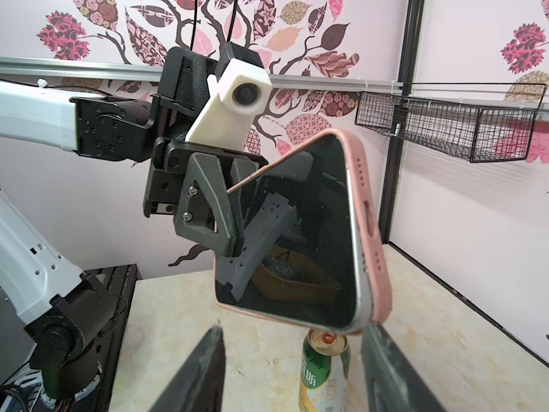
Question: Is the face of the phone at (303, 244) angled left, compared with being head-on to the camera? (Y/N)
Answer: Y

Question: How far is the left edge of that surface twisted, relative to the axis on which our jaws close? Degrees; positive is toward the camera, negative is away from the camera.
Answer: -59

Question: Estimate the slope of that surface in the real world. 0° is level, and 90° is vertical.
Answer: 79 degrees

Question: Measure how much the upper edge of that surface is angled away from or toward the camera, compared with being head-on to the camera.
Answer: 0 degrees

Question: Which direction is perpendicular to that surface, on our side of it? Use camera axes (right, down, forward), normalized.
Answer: [-0.88, -0.07, -0.47]

